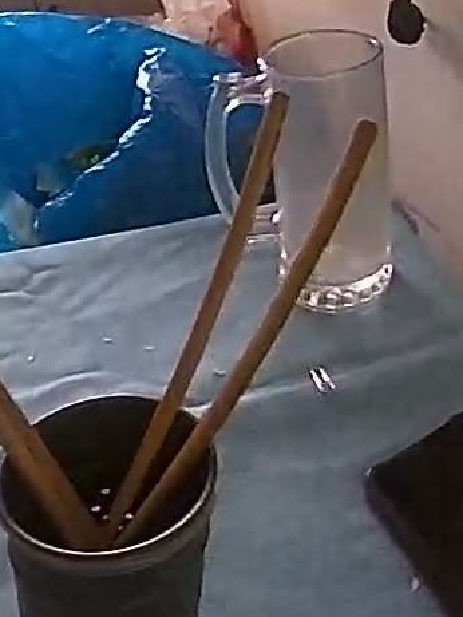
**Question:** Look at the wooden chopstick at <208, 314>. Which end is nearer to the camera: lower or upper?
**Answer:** upper

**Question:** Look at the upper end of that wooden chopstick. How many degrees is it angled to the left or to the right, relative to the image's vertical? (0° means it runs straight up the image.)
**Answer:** 22 deg right

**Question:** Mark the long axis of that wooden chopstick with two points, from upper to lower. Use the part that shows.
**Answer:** <280, 91> and <108, 526>

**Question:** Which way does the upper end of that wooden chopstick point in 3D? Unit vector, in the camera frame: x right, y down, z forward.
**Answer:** x=0.38, y=-0.91, z=-0.14

